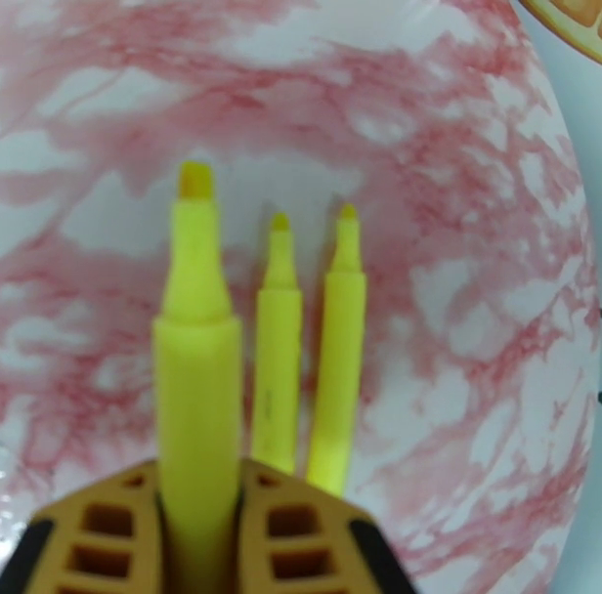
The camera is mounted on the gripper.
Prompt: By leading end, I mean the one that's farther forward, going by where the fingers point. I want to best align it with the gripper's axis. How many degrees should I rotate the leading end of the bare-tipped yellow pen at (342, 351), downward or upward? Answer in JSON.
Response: {"turn": "down", "degrees": 56}

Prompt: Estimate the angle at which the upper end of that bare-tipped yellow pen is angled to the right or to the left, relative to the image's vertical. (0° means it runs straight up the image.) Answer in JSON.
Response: {"direction": "right", "degrees": 4}

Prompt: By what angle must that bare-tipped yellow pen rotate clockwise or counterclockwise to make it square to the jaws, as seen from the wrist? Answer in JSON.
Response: {"turn": "CCW", "degrees": 6}

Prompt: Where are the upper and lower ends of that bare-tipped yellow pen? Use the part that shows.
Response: (346, 204) and (324, 494)

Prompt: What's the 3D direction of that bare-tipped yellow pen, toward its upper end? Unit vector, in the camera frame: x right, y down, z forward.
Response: (0.05, -0.99, 0.09)

